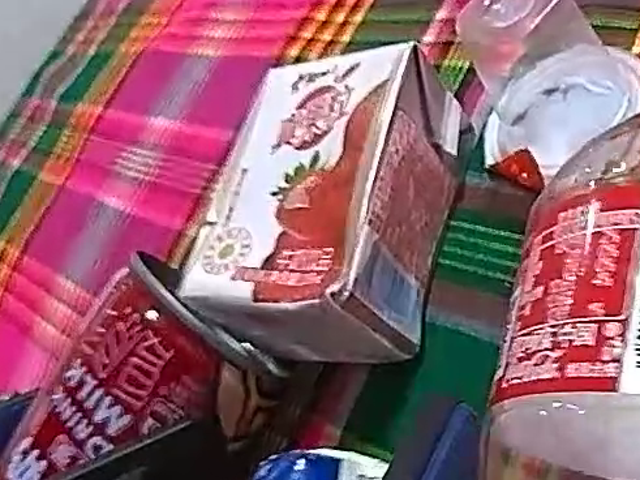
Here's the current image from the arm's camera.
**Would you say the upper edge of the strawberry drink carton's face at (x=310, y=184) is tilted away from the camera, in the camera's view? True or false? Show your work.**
Normal (right, down, forward): [-0.60, -0.44, -0.67]
Result: True.

